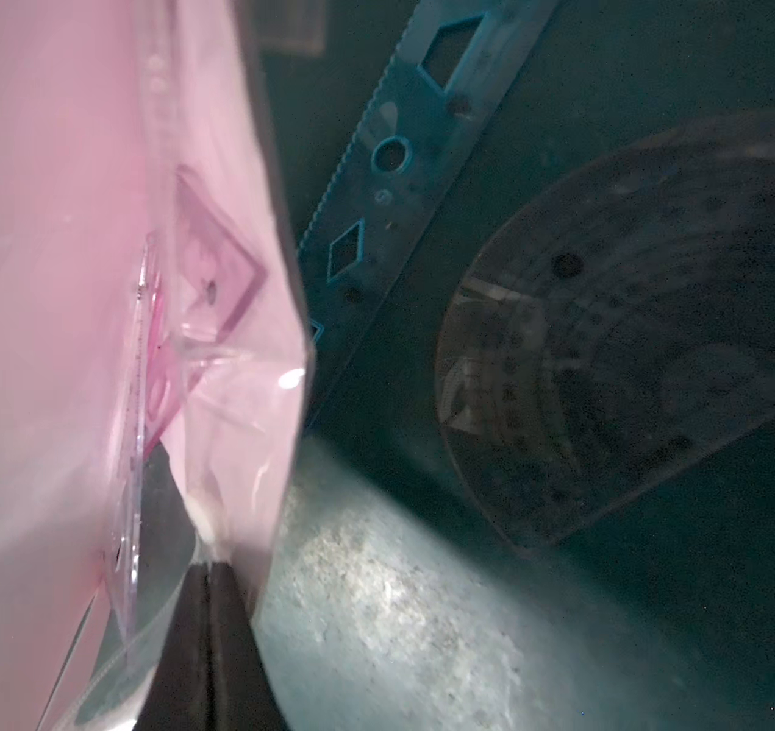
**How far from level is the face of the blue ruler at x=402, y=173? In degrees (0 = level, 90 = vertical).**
1°

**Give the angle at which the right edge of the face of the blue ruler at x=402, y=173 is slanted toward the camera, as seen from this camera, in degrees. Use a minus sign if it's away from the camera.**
9

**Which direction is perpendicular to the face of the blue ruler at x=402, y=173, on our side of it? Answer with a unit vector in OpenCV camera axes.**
[-0.15, 0.05, -0.99]

